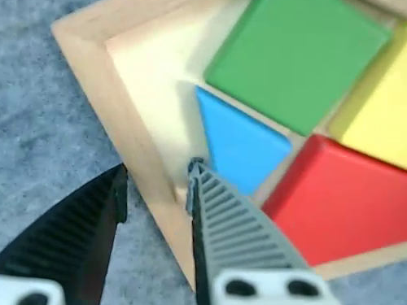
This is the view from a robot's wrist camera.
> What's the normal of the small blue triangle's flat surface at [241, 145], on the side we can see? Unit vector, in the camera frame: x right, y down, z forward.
(0.08, 0.55, -0.83)
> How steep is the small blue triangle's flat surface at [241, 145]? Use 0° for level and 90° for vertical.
3°
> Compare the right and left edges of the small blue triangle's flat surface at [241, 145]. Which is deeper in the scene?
The right edge
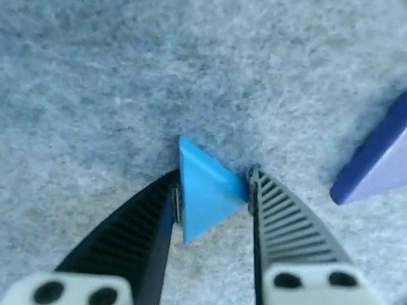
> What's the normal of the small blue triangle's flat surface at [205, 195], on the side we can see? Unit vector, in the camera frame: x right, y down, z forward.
(0.11, 0.58, -0.81)
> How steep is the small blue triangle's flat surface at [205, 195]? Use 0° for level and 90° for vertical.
6°
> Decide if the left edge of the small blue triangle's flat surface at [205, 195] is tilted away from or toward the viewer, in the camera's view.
Toward the viewer
